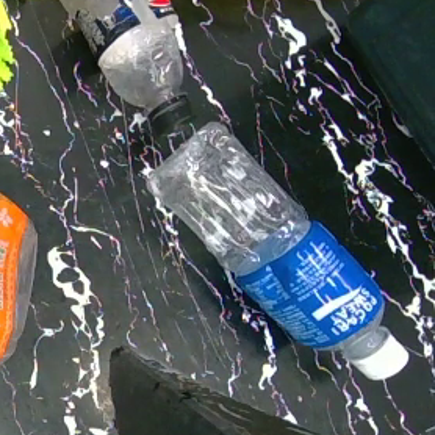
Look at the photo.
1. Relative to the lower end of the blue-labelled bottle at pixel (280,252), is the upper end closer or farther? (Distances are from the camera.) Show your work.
Ends: upper (179,147); lower (397,372)
Axis, lower to upper (right, down, forward): x=-0.66, y=-0.74, z=-0.08
Result: Closer.
